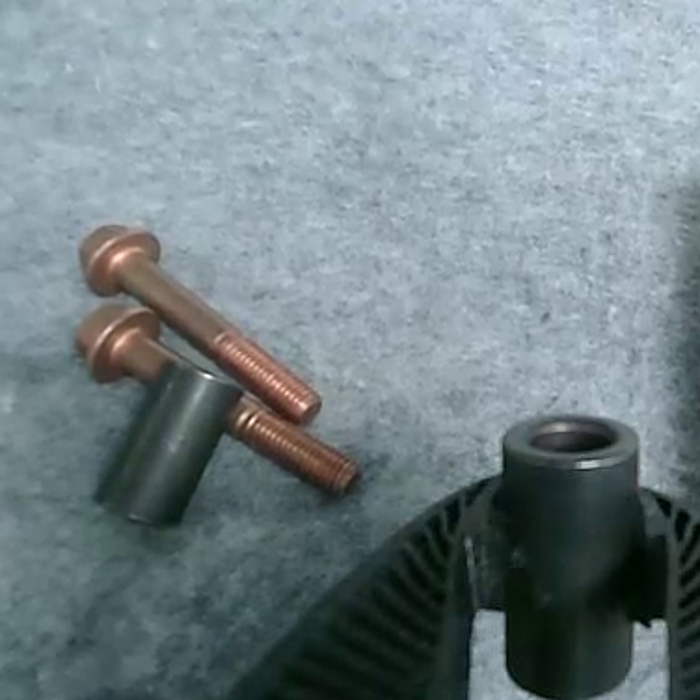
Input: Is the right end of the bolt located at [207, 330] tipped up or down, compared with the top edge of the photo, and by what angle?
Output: down by 39°
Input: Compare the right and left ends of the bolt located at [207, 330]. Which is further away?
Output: left
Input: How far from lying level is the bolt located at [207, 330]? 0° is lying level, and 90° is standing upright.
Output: 4°
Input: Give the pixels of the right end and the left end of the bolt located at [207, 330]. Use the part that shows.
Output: [314, 415] and [89, 235]
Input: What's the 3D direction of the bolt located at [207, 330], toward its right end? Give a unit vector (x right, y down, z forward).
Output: (0.71, 0.58, -0.41)
